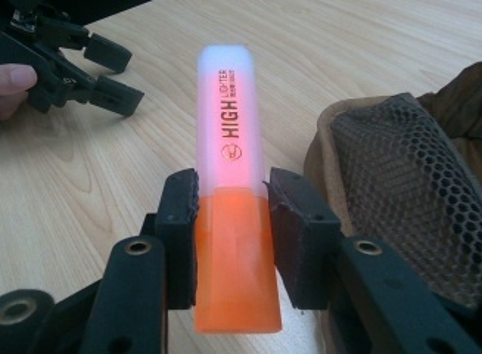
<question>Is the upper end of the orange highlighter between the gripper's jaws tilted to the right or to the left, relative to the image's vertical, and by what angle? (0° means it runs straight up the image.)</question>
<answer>3° left</answer>
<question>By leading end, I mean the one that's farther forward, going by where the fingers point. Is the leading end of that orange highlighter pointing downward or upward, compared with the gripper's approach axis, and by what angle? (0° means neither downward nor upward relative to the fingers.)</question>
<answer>42° up</answer>
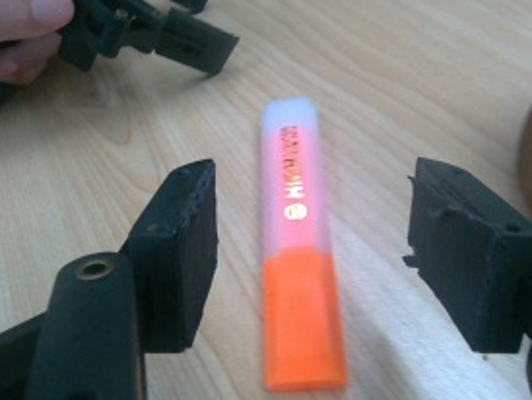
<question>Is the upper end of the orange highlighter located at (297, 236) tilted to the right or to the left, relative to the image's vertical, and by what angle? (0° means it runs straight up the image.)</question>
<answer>5° left</answer>
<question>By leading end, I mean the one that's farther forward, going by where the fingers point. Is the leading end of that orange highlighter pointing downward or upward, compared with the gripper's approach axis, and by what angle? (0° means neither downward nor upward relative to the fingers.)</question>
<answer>33° up</answer>
